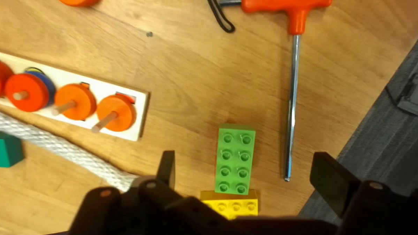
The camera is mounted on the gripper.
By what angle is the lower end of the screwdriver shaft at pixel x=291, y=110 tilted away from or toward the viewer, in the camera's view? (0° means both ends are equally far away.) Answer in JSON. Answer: {"direction": "away", "degrees": 18}
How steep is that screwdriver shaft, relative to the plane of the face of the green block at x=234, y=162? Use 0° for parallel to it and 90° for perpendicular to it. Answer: 10 deg
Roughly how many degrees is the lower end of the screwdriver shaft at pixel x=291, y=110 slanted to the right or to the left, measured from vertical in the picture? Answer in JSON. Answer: {"direction": "left", "degrees": 4}
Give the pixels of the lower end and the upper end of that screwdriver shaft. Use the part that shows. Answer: x=286, y=181 and x=297, y=35
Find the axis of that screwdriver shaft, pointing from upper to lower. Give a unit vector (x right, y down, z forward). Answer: [0.04, 0.95, 0.31]
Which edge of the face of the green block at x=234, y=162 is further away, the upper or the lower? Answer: lower
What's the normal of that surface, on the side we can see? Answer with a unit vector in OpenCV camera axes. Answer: [-0.12, 0.14, -0.98]
